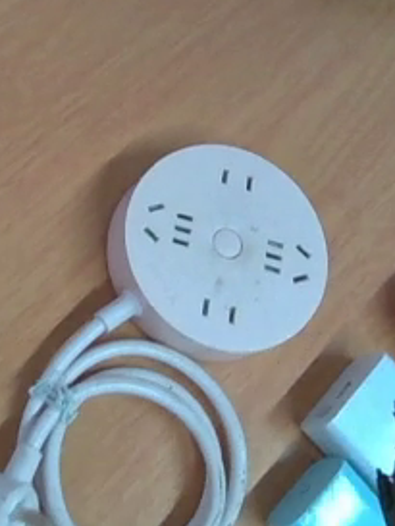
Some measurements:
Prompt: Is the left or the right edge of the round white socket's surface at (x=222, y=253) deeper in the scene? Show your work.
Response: Normal (right, down, forward): [0.37, -0.27, -0.89]
Result: The right edge

